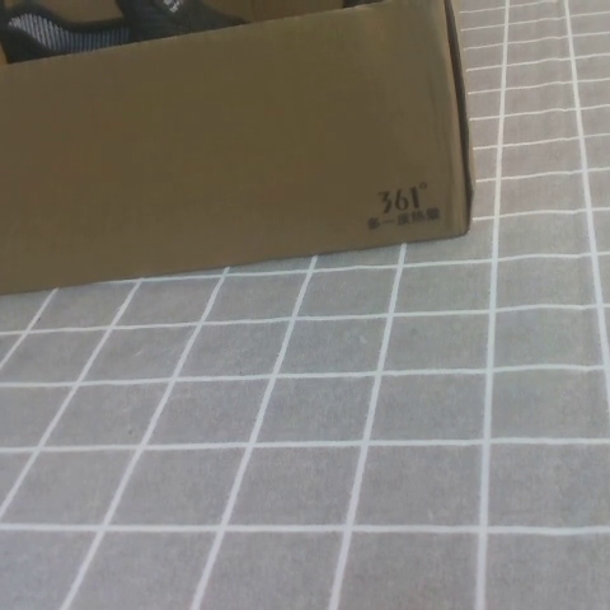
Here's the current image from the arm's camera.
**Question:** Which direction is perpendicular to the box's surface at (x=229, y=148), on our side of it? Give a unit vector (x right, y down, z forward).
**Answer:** [-0.08, 0.69, -0.72]

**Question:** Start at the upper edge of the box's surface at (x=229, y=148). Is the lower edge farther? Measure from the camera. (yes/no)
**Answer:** Yes

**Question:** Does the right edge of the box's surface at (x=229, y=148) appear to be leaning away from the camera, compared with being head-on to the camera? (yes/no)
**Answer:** No

